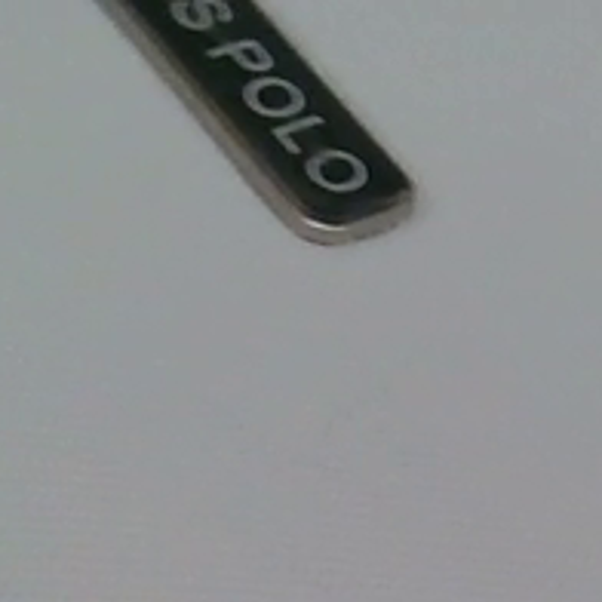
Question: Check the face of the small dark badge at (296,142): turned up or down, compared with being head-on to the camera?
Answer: up

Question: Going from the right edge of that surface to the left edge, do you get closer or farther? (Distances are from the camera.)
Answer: closer

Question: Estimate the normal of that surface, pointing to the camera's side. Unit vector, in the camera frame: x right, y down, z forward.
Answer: [0.19, -0.65, -0.73]

